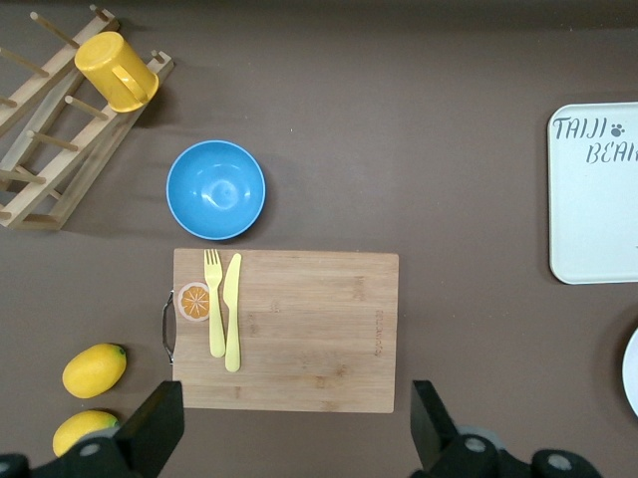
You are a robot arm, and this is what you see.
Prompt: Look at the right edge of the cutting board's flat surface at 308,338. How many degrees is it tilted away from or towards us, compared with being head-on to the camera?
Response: towards us by 2 degrees

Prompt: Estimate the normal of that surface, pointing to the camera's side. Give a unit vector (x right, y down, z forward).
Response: [-0.01, 0.01, -1.00]

